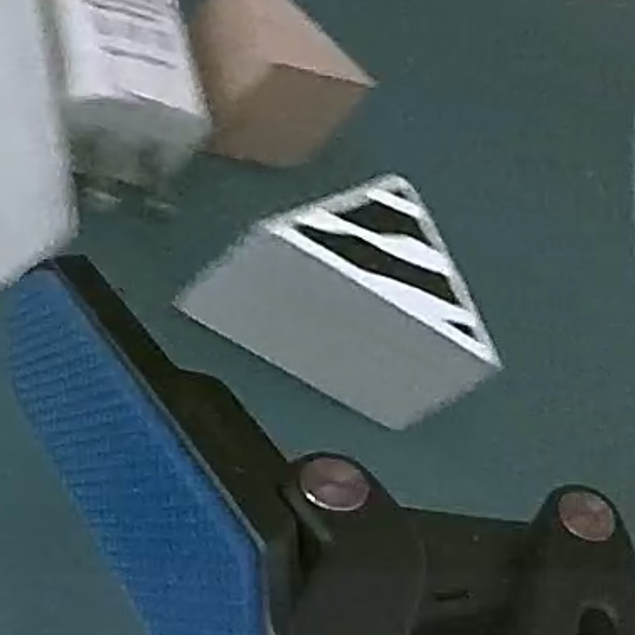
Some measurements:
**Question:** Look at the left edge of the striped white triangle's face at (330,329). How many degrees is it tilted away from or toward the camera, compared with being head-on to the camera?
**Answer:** Away by 7 degrees

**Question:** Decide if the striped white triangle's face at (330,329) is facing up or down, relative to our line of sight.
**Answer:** Down

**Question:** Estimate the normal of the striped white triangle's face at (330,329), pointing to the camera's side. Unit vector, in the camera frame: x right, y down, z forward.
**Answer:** [-0.08, 0.77, -0.63]

